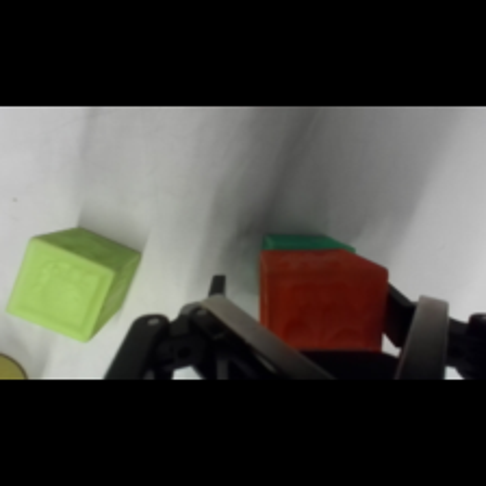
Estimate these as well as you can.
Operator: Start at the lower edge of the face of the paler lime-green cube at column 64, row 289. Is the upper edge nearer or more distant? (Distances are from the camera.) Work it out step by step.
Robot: Normal (right, down, forward): x=0.04, y=0.16, z=-0.99
Result: Nearer
